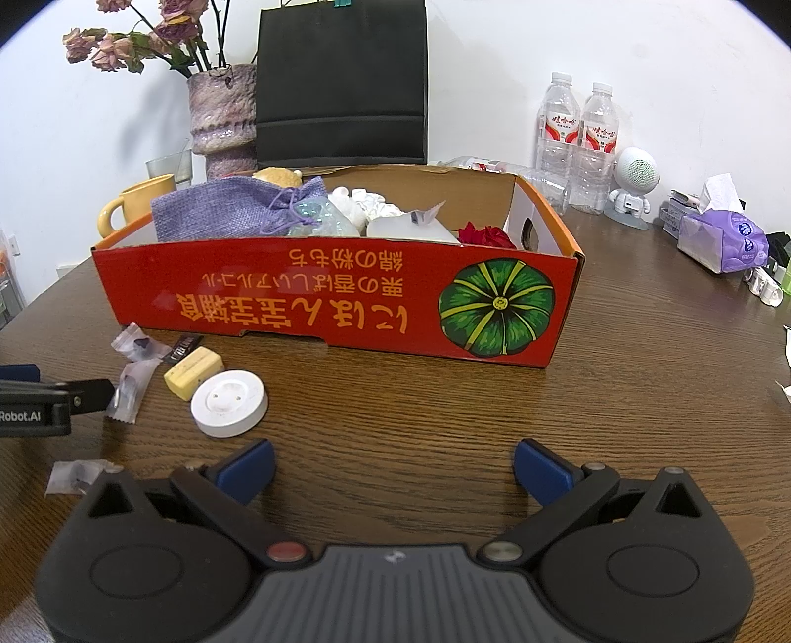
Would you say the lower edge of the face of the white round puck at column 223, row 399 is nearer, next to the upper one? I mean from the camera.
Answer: Yes
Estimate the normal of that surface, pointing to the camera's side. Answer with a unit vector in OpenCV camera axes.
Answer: [0.01, -0.83, -0.56]
